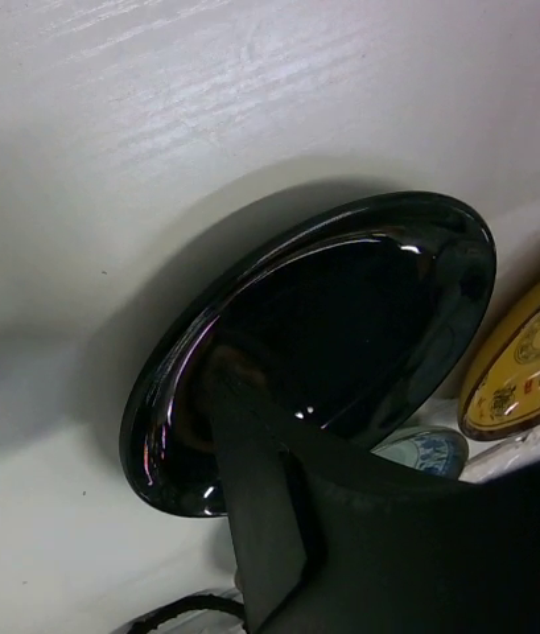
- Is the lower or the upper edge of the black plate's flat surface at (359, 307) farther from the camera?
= lower
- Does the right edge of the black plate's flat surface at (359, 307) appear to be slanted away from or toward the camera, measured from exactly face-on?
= away
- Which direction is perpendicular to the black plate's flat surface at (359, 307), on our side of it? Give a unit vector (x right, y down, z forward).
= x=0.50, y=0.58, z=-0.64
